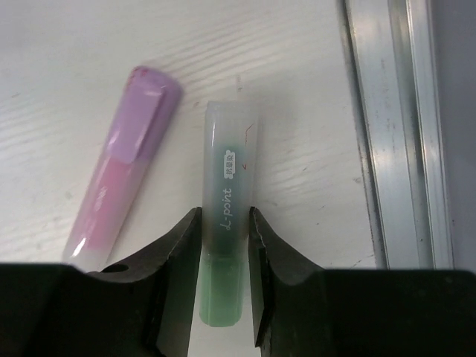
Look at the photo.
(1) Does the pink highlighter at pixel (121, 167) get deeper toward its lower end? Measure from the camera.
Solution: Yes.
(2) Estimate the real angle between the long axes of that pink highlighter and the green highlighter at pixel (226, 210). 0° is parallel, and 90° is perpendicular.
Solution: 26 degrees.
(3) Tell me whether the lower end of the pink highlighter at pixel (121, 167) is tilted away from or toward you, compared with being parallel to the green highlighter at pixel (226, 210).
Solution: Away.
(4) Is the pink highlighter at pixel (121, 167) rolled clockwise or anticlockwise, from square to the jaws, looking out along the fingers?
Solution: Clockwise.
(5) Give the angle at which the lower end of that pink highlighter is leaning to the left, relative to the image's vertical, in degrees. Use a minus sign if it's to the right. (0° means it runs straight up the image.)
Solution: 21
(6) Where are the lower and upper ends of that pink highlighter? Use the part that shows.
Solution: (81, 269) and (159, 71)
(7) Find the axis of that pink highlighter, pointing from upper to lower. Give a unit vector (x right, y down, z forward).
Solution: x=-0.47, y=0.82, z=0.33
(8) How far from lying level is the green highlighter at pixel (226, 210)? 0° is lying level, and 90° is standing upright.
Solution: 7 degrees.
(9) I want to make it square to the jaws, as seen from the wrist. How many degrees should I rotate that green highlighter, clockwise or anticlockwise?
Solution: Turn it 6 degrees anticlockwise.
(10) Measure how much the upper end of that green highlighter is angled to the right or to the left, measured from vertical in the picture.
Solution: 5 degrees right.
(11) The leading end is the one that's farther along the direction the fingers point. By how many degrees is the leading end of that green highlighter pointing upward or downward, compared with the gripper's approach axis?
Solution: 49 degrees up.
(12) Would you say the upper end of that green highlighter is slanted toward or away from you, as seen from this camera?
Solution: Toward.
